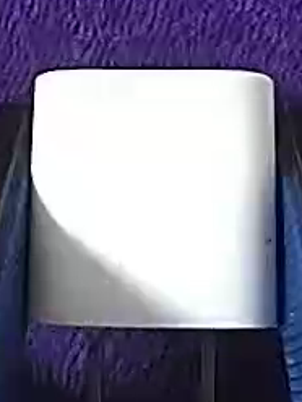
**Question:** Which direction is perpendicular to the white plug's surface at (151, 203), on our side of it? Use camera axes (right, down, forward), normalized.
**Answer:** (-0.15, -0.10, -0.98)

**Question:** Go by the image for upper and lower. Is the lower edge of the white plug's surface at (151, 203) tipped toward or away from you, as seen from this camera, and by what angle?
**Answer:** toward me by 6°

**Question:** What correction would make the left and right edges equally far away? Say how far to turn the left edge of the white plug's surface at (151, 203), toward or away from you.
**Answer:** turn it toward me by 9°

